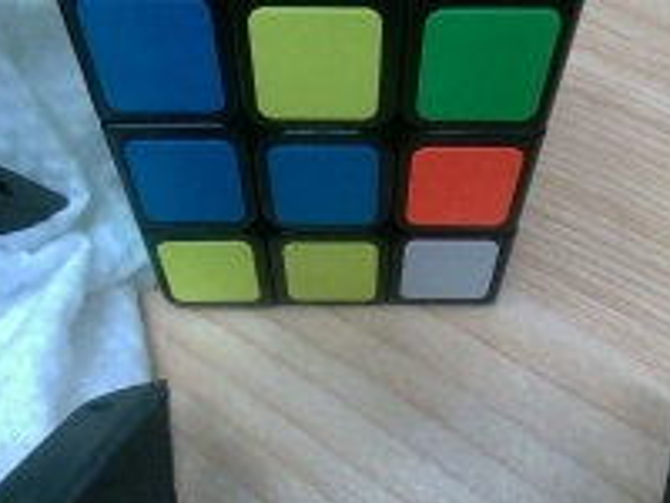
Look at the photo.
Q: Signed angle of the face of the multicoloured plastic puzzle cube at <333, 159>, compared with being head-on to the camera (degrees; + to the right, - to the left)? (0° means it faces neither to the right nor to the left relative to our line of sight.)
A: -1
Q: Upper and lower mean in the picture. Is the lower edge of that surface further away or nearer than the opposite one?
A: Further away.
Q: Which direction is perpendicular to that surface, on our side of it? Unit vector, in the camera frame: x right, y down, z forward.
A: x=-0.02, y=0.76, z=-0.65
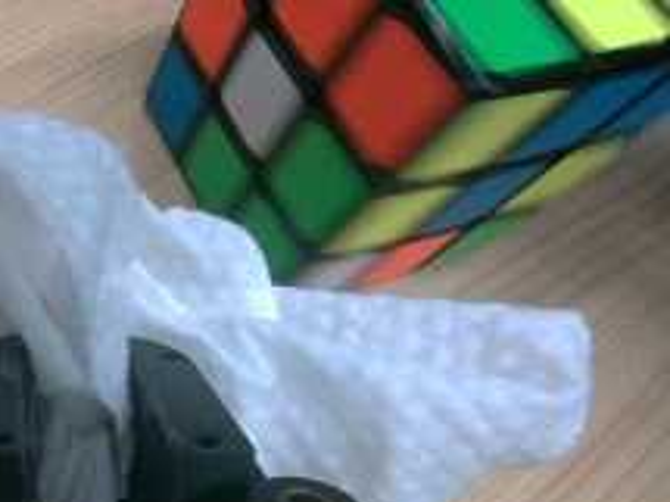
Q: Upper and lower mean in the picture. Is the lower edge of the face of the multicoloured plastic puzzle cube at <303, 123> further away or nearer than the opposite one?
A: Further away.
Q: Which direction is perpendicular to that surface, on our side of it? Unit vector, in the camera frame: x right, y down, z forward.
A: x=-0.66, y=0.27, z=-0.70
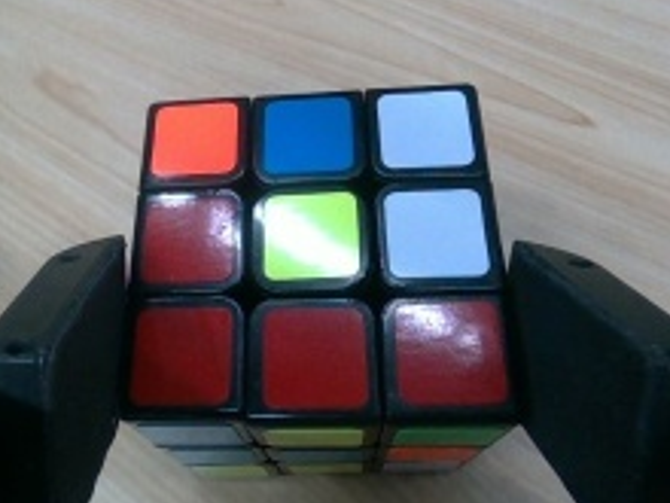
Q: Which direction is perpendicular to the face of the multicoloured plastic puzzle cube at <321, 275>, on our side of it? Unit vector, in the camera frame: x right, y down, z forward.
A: x=0.04, y=-0.39, z=-0.92
